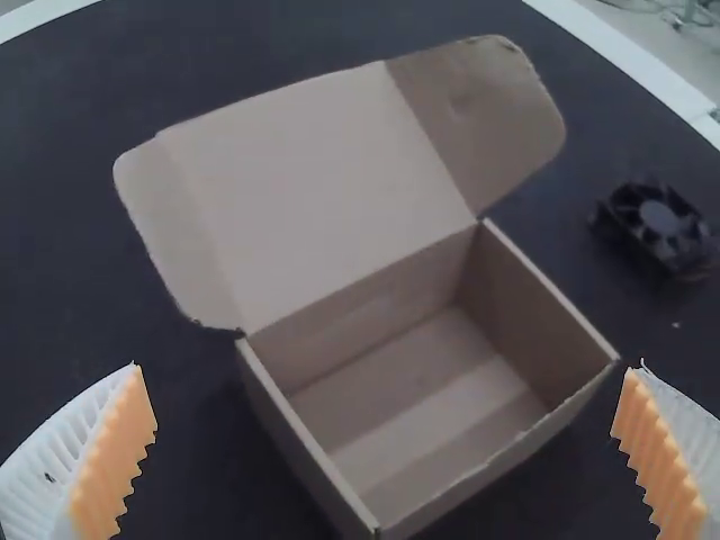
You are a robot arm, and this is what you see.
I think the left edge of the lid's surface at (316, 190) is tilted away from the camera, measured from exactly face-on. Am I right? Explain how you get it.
Normal (right, down, forward): x=0.31, y=-0.22, z=-0.93
Result: no
